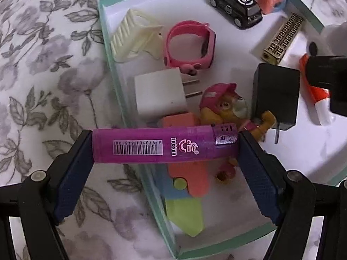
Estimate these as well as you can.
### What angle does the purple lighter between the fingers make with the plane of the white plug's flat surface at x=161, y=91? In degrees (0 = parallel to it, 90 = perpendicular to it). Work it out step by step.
Ends: right x=238, y=140; left x=91, y=145
Axis, left to right (right, down, forward): [1.00, -0.04, 0.05]
Other normal: [-0.11, -0.26, -0.96]
Result: 9°.

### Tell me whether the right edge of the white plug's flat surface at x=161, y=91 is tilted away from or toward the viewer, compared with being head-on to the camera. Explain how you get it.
Normal (right, down, forward): [-0.11, -0.26, -0.96]
Result: Toward.

